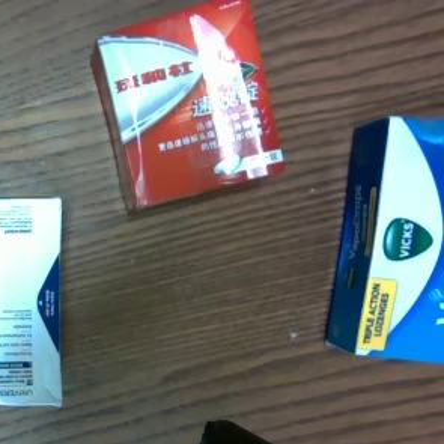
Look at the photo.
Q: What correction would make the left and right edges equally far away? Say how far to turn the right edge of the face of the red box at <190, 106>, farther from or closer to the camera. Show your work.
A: Normal (right, down, forward): (0.30, -0.01, -0.95)
Result: turn it 14° closer to the camera
